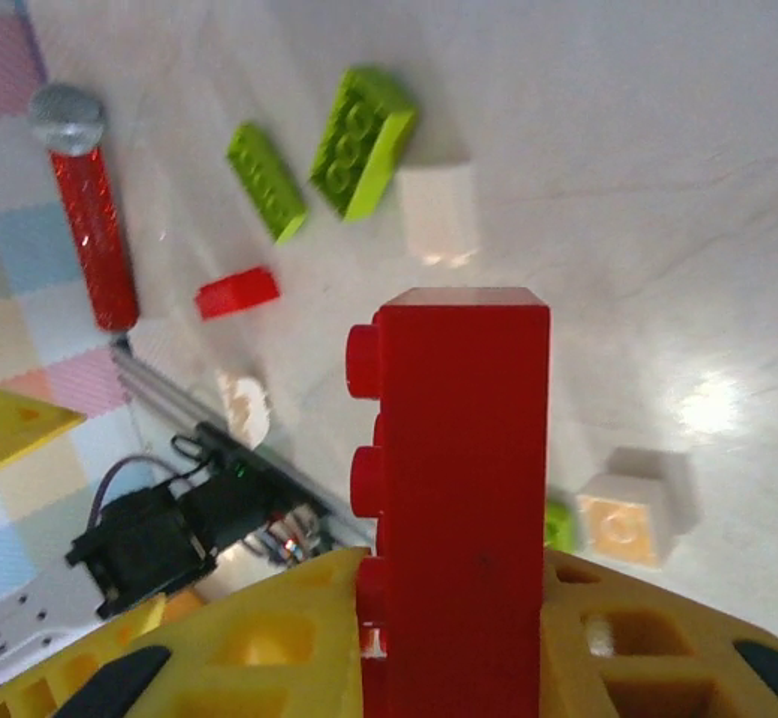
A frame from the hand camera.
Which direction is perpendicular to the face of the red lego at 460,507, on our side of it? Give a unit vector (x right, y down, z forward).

x=-0.13, y=0.14, z=-0.98

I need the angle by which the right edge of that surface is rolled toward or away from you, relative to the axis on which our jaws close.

Toward me by 2 degrees

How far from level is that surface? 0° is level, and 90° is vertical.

43 degrees

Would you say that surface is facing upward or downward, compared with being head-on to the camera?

Downward

